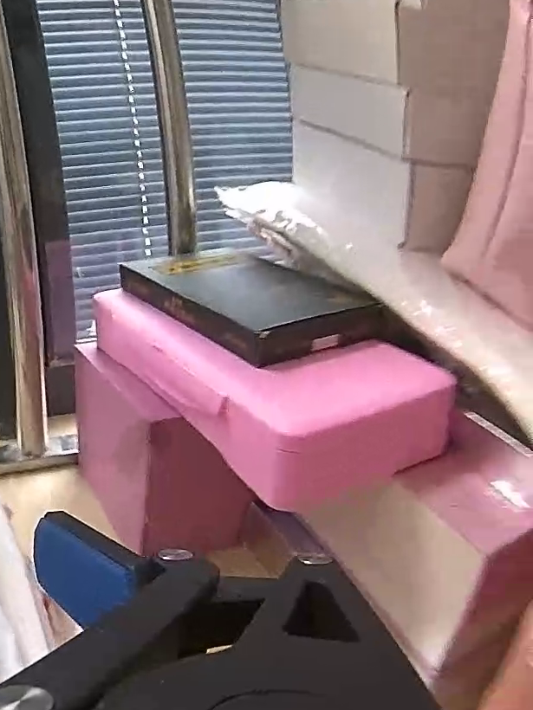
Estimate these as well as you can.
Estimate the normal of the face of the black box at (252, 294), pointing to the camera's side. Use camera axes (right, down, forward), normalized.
[0.01, -0.93, -0.37]
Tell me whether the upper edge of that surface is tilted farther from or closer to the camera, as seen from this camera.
farther
